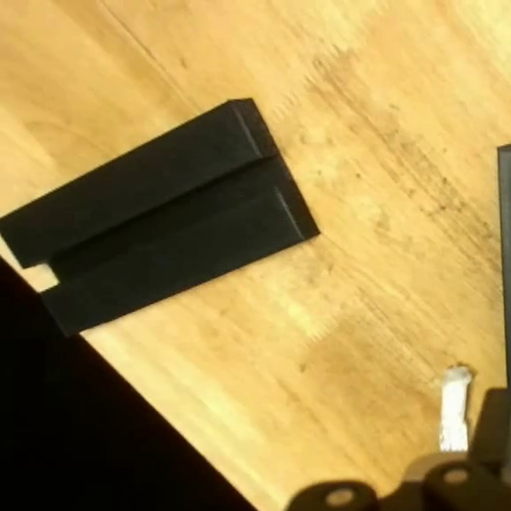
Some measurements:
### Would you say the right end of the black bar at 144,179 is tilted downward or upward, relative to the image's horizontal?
Upward.

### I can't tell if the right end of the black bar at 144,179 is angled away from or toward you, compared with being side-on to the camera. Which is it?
Toward me.

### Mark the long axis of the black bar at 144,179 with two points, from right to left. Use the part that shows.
263,119 and 7,249

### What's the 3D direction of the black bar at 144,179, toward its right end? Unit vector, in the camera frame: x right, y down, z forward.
x=0.70, y=-0.34, z=-0.63

